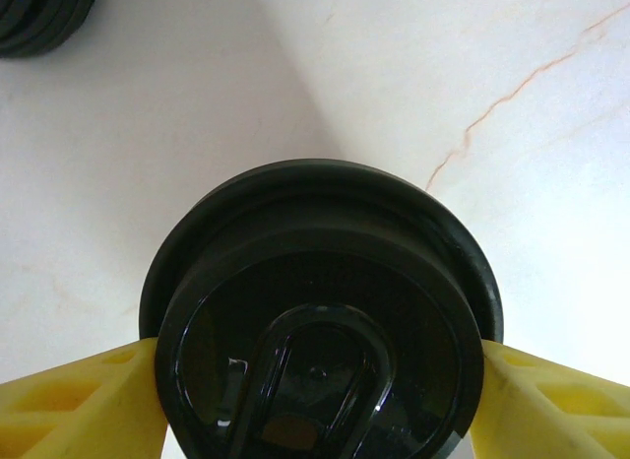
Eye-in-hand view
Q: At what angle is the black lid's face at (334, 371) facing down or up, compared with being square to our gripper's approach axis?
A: 11 deg up.
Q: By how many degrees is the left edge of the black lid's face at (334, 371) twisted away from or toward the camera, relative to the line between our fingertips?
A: 0 deg.
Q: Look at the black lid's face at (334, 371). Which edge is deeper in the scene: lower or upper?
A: Lower.
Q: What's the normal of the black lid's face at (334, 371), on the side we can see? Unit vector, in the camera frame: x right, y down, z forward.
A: [-0.01, 0.29, -0.96]
